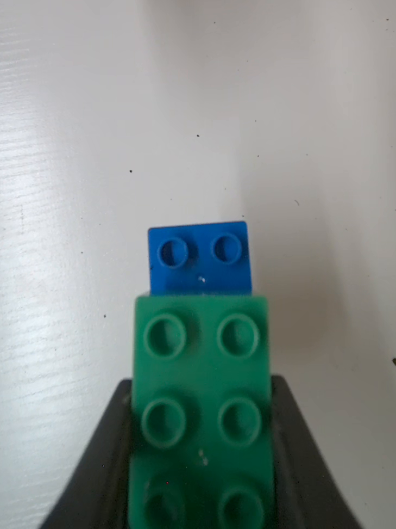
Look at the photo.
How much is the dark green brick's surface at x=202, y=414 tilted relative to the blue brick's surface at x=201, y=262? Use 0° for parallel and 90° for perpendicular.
6 degrees
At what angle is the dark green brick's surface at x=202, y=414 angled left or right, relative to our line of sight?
Right by 1 degree
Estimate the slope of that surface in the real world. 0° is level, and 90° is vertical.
5 degrees
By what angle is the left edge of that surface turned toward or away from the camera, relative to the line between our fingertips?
Away by 1 degree
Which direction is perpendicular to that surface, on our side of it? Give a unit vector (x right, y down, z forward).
(0.00, -0.02, -1.00)
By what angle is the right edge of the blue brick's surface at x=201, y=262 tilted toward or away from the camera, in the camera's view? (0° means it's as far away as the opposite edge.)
Toward by 1 degree
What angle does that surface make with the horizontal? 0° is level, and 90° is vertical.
4 degrees
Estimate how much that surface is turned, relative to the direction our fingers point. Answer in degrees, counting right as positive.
-3
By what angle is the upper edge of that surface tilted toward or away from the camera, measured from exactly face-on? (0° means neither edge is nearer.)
Toward by 4 degrees
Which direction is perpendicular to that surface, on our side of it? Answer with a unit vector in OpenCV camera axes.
(-0.02, 0.08, -1.00)
